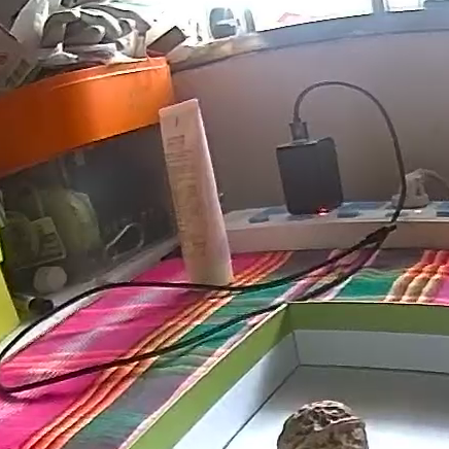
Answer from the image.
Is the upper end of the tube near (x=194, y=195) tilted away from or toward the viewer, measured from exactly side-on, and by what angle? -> toward by 3 degrees
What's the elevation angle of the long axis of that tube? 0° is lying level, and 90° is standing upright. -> 85 degrees
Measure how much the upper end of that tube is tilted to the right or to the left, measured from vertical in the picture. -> left by 11 degrees
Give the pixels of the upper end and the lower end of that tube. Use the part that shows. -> (x=177, y=102) and (x=212, y=288)
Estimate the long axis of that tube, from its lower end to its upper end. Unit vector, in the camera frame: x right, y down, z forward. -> [-0.18, -0.98, -0.10]
